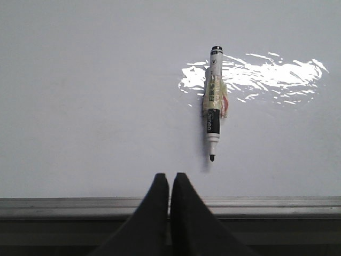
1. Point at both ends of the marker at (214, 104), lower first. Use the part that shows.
(211, 161) and (217, 46)
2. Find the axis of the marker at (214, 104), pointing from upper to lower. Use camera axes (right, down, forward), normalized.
x=-0.09, y=0.97, z=-0.23
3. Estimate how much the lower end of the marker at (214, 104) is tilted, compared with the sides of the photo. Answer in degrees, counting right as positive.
-3
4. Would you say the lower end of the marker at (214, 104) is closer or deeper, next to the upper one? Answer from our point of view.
closer
